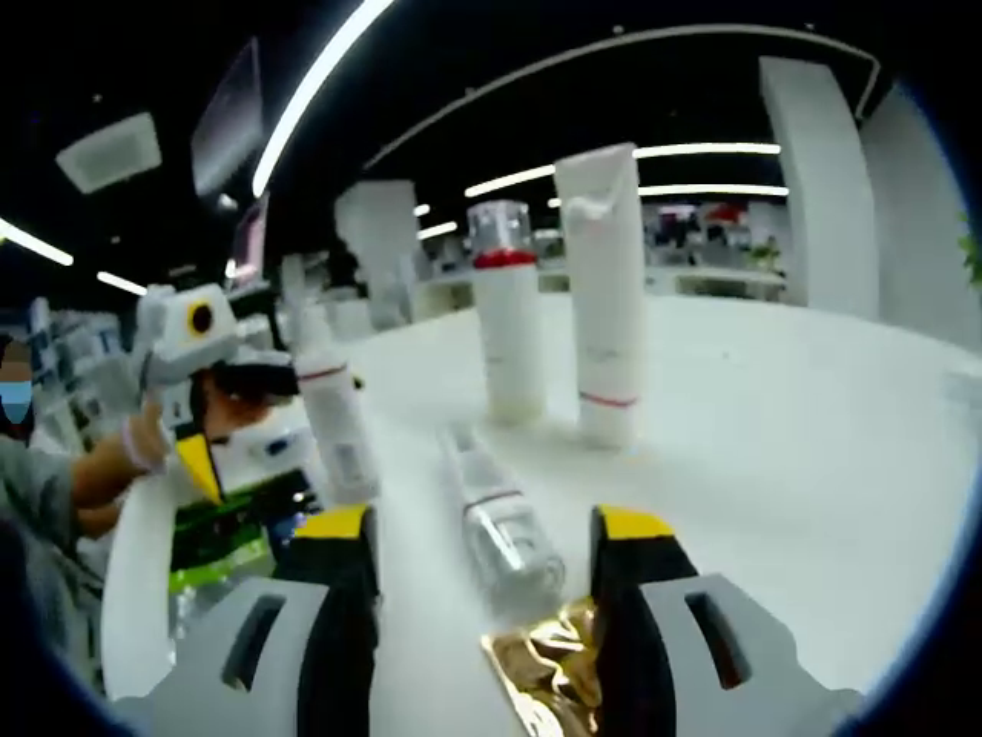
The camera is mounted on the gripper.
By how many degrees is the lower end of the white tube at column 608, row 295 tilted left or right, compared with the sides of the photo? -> 4 deg right
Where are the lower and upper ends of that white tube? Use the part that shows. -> column 608, row 447 and column 589, row 146
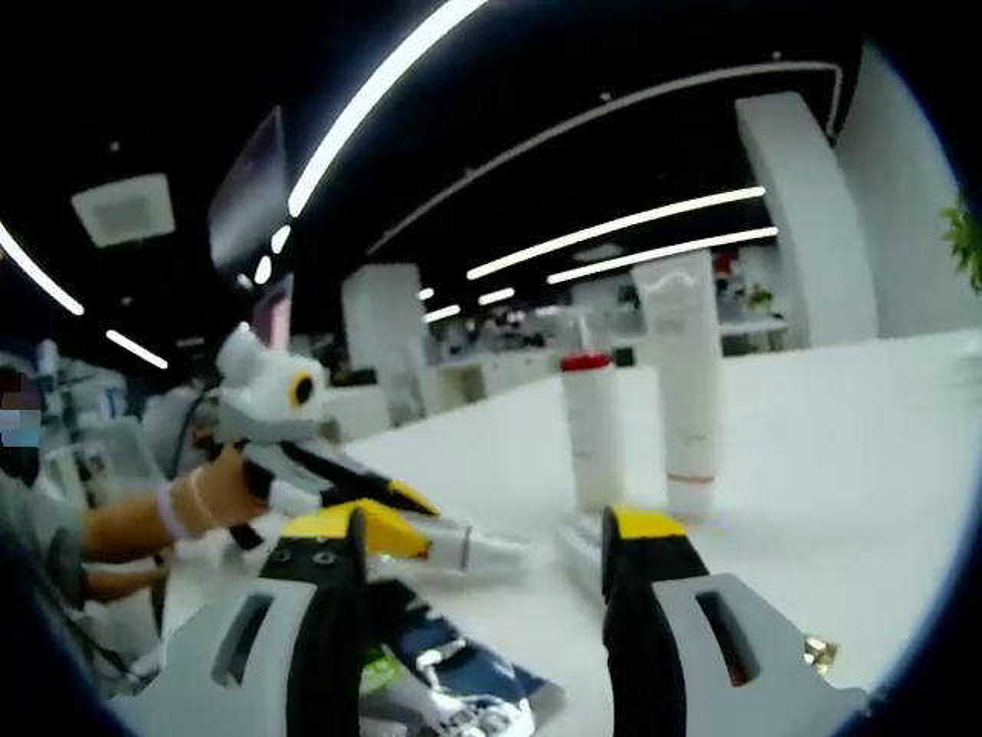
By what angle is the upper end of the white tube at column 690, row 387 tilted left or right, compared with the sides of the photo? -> 3 deg left
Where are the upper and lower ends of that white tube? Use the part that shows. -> column 671, row 255 and column 686, row 519
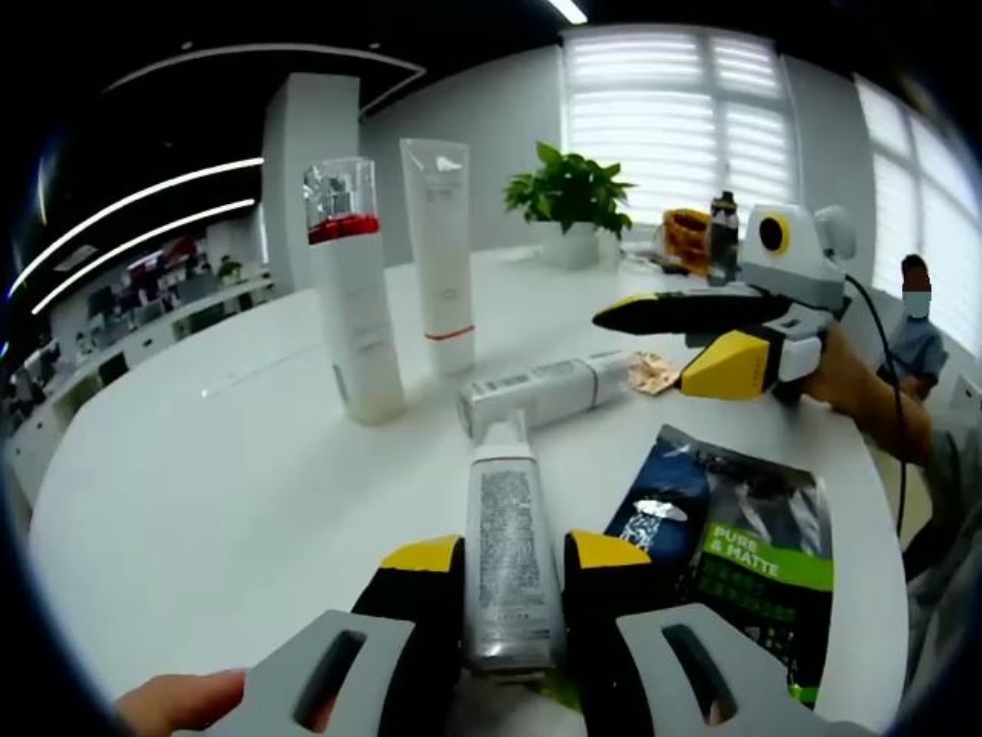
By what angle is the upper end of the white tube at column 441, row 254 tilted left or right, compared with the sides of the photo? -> 5 deg left
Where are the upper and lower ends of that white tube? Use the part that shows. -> column 434, row 135 and column 454, row 374
